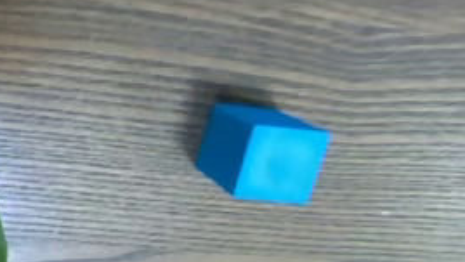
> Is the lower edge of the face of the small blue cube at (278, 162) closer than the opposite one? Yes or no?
no
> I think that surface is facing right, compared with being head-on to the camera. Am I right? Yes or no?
yes
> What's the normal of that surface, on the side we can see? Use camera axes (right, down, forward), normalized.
[0.46, 0.26, -0.84]
